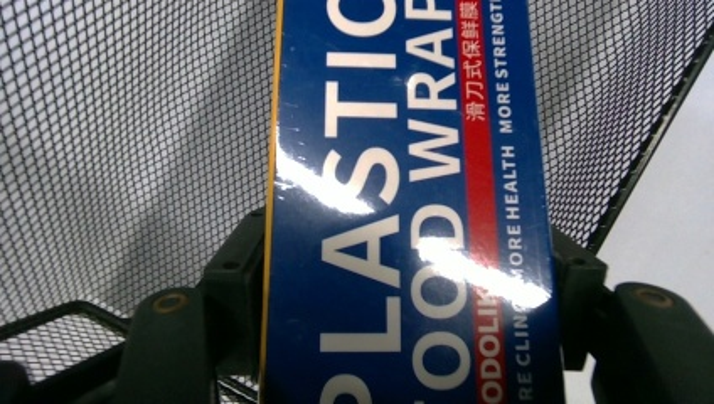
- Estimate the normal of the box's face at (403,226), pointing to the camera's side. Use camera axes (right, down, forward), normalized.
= x=-0.02, y=-0.18, z=-0.98
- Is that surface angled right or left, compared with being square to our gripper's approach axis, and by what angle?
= left by 2 degrees
